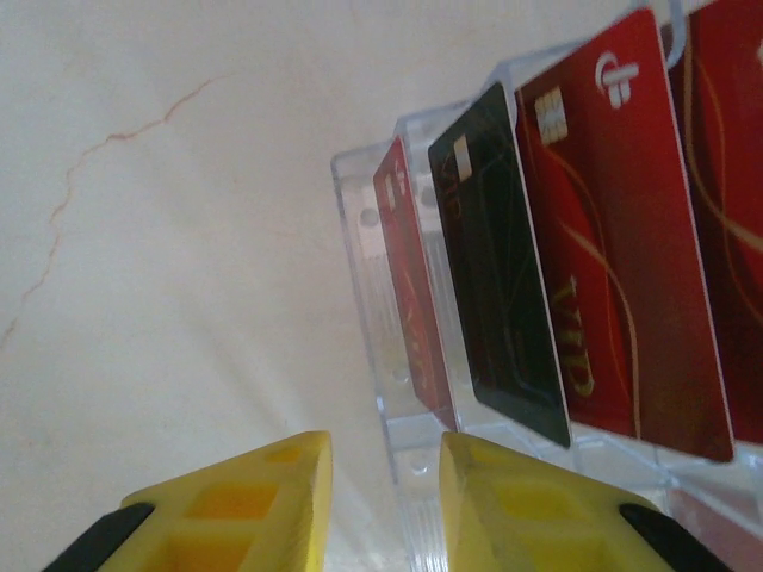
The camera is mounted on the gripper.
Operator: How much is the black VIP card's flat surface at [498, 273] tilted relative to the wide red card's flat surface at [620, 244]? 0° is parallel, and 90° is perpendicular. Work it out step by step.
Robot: Normal (right, down, forward): x=-0.96, y=0.20, z=-0.18
Other normal: x=-0.90, y=0.19, z=-0.39
Result: 13 degrees
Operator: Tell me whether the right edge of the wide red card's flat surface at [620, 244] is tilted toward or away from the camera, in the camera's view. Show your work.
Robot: Normal (right, down, forward): x=-0.90, y=0.19, z=-0.39
Result: toward
